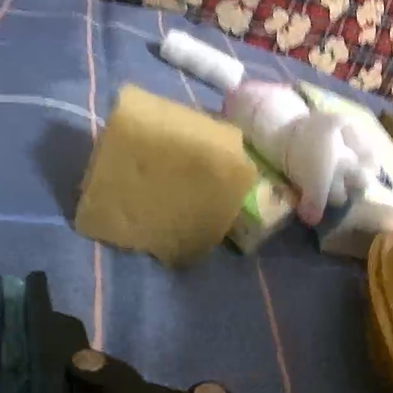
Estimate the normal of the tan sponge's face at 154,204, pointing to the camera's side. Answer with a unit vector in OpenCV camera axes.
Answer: x=0.05, y=0.50, z=-0.86
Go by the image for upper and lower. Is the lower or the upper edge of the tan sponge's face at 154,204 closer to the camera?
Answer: The upper edge.
